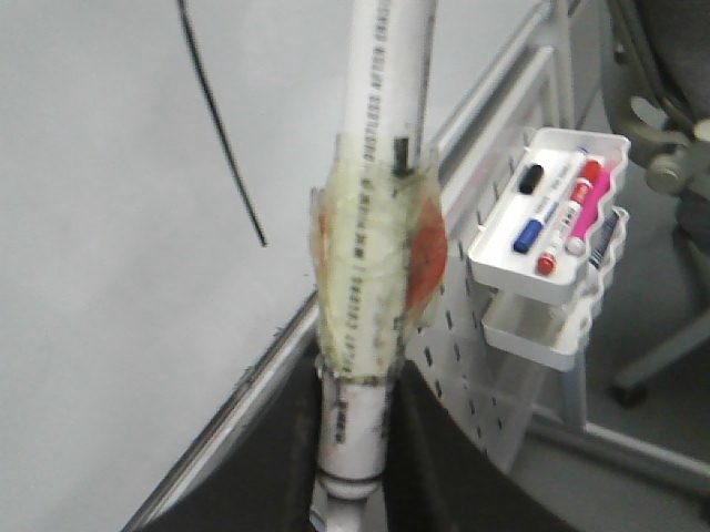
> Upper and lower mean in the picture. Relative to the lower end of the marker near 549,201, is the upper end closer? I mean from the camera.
no
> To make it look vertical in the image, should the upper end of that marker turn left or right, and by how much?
turn it 31 degrees left
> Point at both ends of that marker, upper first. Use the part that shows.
582,148 and 518,252
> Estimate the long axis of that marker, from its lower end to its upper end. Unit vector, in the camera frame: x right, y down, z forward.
x=0.55, y=-0.67, z=0.50
